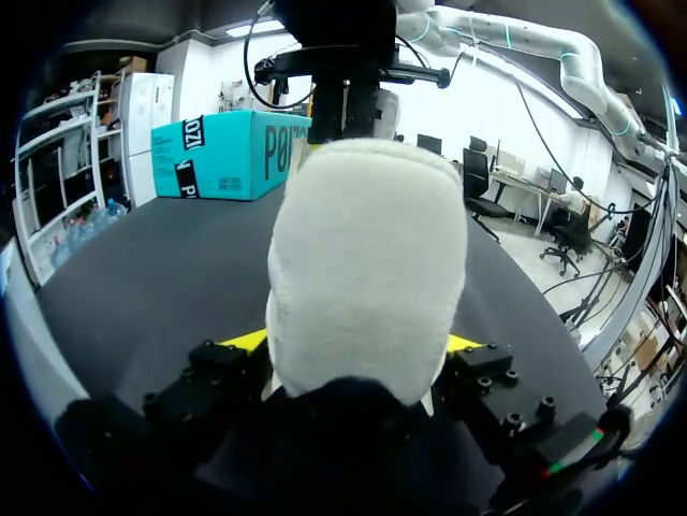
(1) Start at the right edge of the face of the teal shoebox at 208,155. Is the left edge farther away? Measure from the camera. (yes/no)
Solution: yes
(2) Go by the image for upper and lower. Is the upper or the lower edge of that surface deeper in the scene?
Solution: lower
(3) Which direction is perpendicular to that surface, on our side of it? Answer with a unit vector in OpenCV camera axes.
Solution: x=-0.11, y=0.53, z=-0.84
